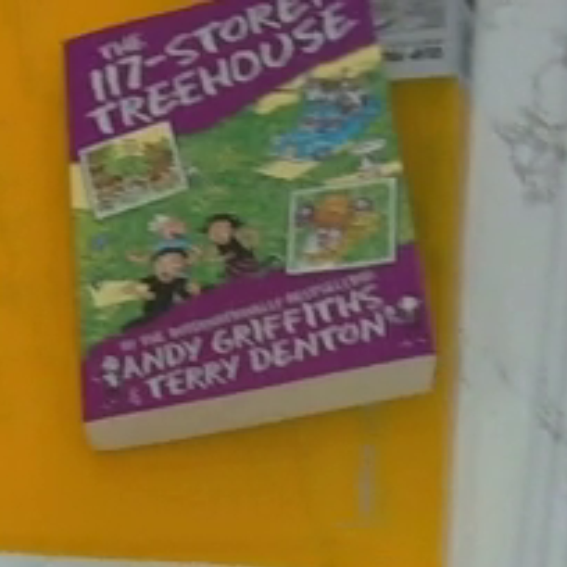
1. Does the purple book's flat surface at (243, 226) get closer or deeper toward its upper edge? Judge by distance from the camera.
Deeper.
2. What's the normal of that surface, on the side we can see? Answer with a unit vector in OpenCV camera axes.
(-0.12, -0.59, -0.80)
